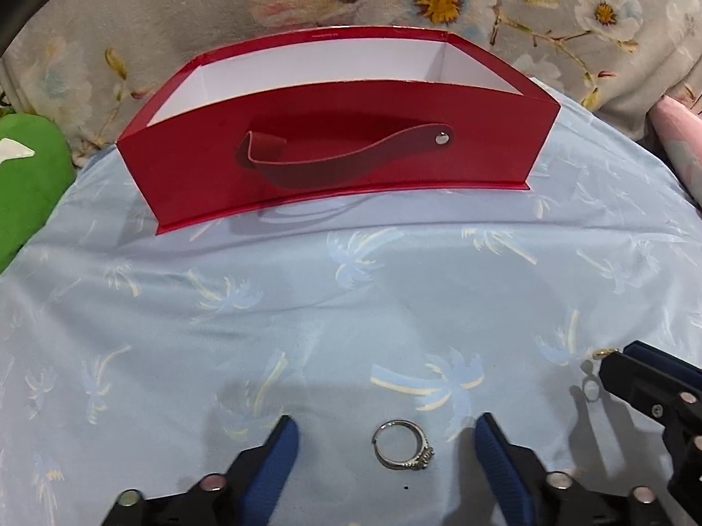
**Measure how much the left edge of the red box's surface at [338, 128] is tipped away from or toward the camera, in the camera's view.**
Toward by 7°.

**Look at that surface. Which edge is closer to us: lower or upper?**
Upper.

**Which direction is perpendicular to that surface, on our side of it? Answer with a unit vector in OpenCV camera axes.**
x=0.16, y=0.77, z=-0.62

